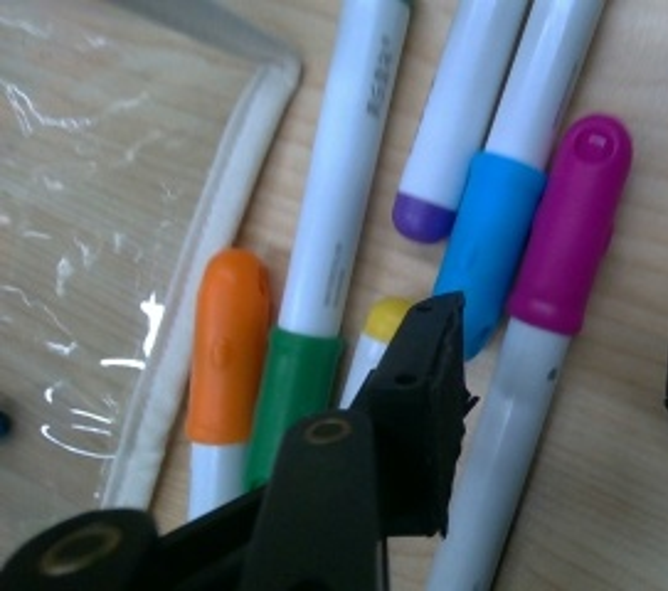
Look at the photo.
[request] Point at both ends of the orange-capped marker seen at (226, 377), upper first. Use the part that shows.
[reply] (238, 248) and (213, 516)
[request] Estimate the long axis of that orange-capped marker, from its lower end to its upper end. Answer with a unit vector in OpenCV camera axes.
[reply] (0.10, -0.99, -0.06)
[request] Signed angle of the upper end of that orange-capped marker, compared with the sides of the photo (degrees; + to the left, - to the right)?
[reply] -5
